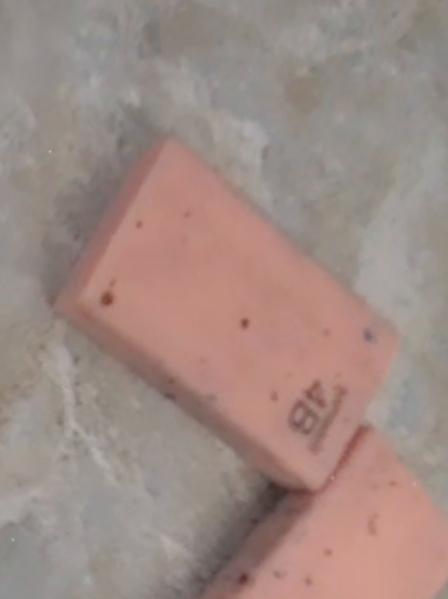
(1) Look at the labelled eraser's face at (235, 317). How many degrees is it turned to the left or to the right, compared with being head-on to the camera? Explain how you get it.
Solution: Normal (right, down, forward): x=0.55, y=-0.08, z=-0.83
Result: 34 degrees right.
